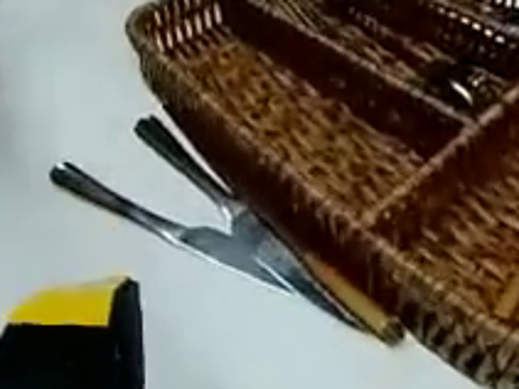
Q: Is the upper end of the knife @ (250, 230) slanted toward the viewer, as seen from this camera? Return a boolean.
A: False
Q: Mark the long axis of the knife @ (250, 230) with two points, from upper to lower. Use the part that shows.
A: (145, 116) and (363, 335)
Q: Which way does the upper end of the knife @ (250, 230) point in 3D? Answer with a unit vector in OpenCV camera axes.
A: [-0.58, -0.54, 0.61]
